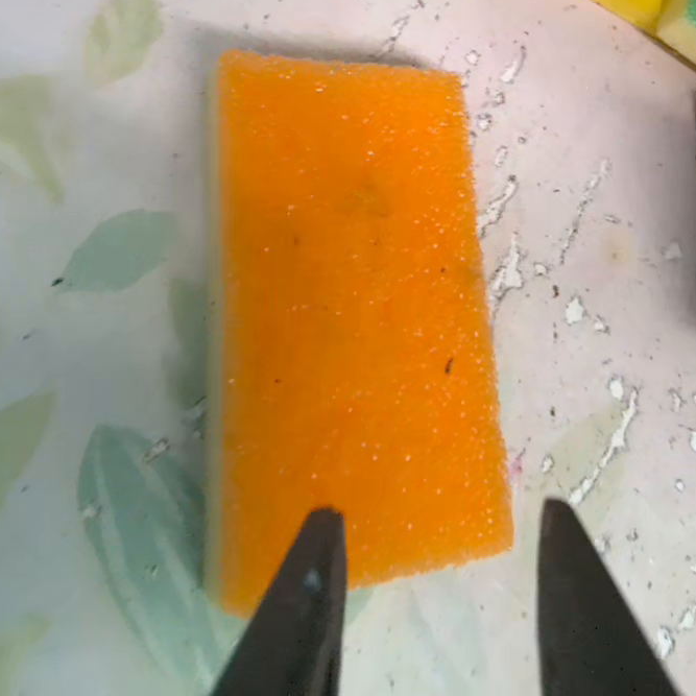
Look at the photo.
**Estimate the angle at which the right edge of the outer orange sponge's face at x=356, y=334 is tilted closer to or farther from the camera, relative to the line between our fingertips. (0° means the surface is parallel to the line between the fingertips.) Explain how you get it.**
Normal (right, down, forward): (0.34, -0.06, -0.94)
Line between the fingertips: (0.99, 0.01, -0.11)
Result: 26 deg farther

